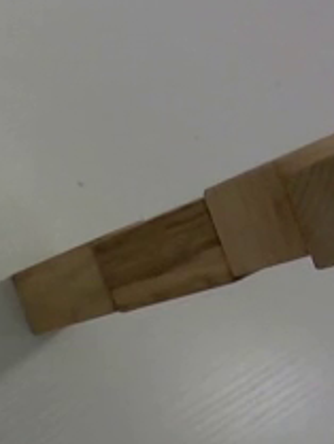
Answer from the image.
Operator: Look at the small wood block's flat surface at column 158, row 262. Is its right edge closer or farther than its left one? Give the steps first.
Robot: Normal (right, down, forward): (-0.66, 0.27, -0.70)
Result: closer
